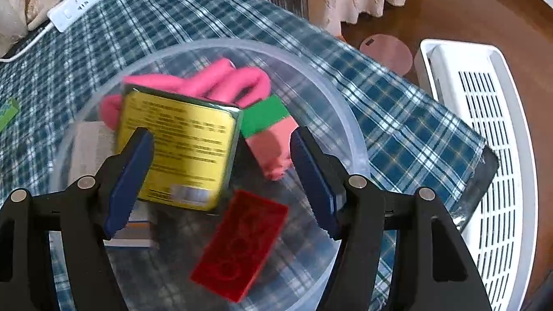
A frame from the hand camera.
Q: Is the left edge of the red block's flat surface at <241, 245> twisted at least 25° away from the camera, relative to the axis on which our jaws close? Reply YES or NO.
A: NO
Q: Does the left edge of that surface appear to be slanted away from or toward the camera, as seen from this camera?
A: away
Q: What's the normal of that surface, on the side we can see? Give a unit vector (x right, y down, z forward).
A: [-0.07, -0.34, -0.94]
